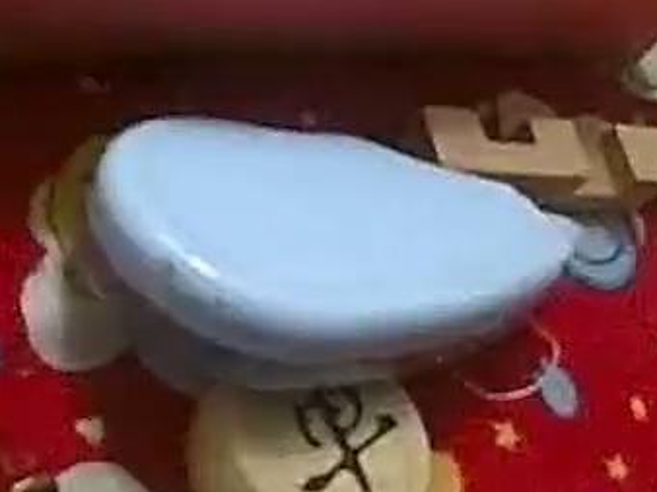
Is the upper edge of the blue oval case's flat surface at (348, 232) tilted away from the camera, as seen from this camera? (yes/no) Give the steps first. Normal (right, down, forward): x=0.48, y=-0.71, z=-0.52
Result: yes
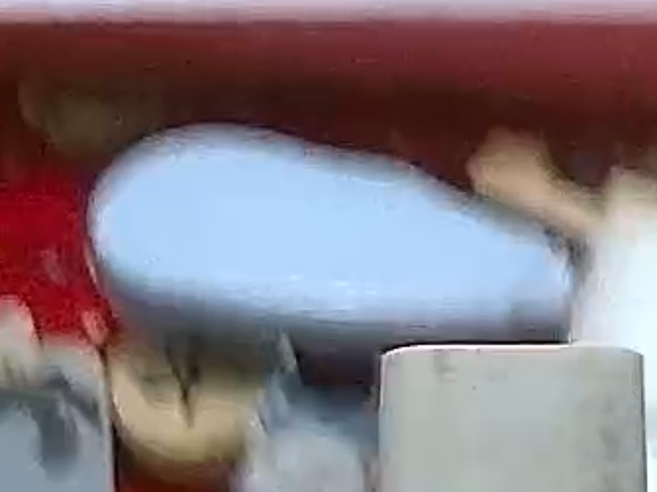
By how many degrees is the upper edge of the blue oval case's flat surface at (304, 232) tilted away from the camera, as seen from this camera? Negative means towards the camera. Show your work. Normal (right, down, forward): x=-0.04, y=-0.71, z=-0.71
Result: 46
